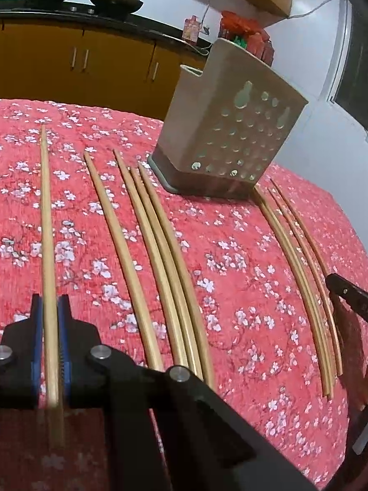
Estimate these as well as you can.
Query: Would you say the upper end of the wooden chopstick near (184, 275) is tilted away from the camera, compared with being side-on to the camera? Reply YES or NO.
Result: YES
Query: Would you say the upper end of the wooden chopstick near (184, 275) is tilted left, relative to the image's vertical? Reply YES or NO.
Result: YES
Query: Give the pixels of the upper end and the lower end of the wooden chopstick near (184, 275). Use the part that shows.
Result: (138, 163) and (211, 391)
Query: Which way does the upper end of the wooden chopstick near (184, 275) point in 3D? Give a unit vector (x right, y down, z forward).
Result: [-0.33, -0.79, 0.52]
